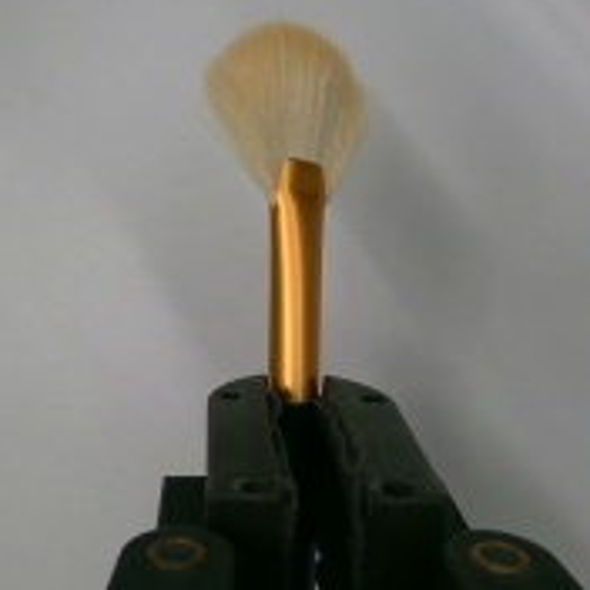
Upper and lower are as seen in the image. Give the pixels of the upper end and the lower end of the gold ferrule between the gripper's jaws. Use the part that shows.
303,159 and 294,400
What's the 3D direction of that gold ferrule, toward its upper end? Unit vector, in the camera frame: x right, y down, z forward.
x=0.03, y=-0.99, z=0.10
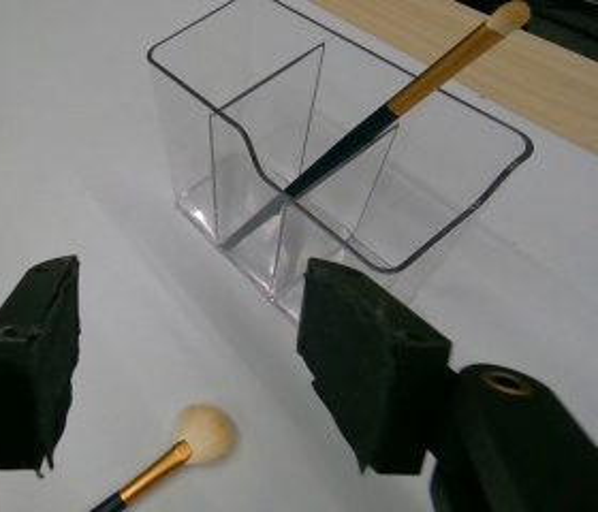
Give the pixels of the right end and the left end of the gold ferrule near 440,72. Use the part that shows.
495,29 and 392,109
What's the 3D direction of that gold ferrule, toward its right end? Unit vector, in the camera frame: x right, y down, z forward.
x=0.66, y=-0.42, z=-0.63
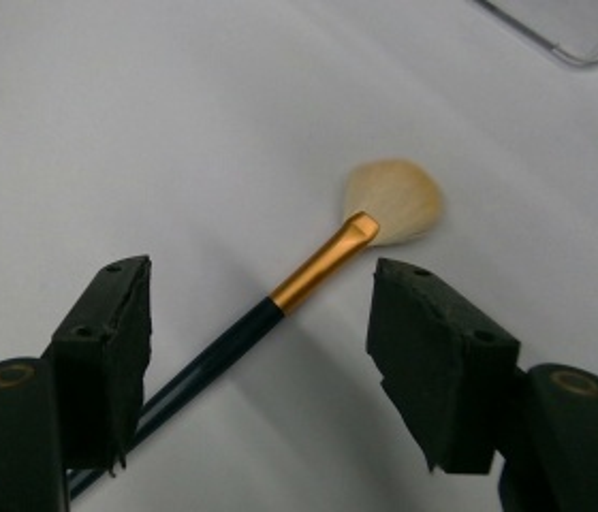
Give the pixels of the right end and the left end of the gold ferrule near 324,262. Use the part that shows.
371,217 and 278,306
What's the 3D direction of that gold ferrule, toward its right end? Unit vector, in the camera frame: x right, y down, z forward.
x=0.72, y=-0.70, z=0.07
